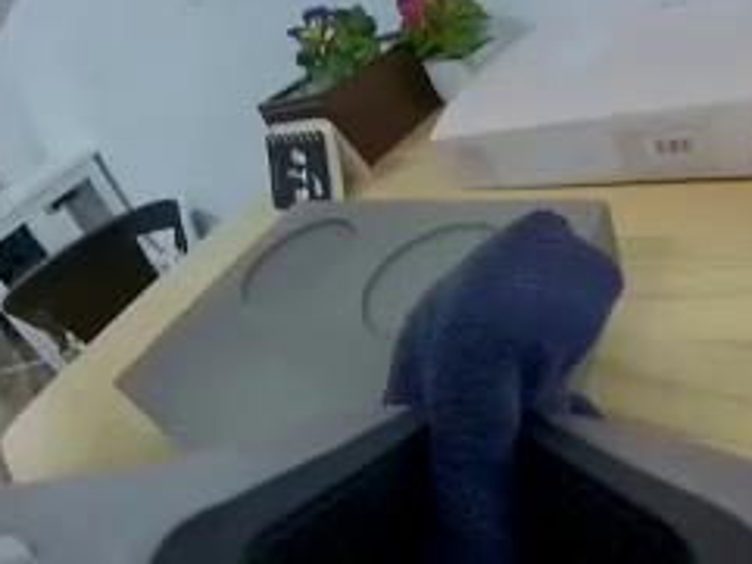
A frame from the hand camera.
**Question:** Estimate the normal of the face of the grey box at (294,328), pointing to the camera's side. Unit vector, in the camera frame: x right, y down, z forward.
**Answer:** (-0.43, -0.70, -0.57)

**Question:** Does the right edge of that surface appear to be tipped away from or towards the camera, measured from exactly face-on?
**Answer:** Towards the camera

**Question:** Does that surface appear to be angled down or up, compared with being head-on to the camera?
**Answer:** Up

